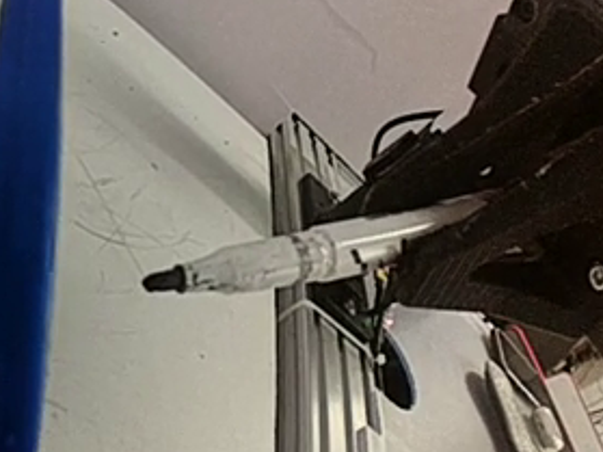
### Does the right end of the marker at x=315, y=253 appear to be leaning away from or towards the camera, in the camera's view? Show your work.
Ends: right x=485, y=209; left x=144, y=291
Axis, left to right (right, down, forward): [0.83, -0.17, 0.53]
Result: away

